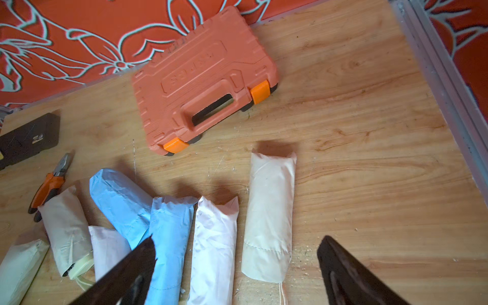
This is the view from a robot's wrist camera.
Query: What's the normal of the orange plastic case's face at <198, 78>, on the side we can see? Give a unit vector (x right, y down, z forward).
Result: (-0.24, -0.22, -0.95)
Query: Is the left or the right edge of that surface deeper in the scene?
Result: Left
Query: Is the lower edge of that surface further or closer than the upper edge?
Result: Closer
